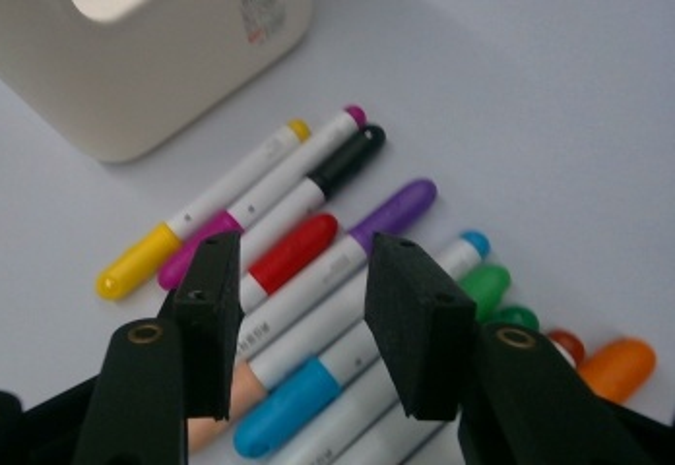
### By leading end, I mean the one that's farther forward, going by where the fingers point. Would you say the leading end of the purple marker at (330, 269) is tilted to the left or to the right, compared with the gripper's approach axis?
To the right.

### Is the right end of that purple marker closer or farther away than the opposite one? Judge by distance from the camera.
Farther away.

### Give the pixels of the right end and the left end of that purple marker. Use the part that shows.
(432, 181) and (232, 353)

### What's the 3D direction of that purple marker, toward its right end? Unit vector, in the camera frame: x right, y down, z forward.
[0.73, -0.63, 0.26]

